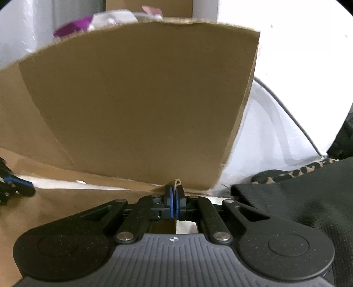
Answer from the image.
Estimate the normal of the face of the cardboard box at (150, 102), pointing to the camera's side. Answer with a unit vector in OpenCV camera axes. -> [-0.12, 0.74, -0.66]
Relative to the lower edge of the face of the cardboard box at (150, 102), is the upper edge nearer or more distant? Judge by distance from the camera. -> Nearer.
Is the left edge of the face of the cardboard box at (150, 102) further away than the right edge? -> Yes.
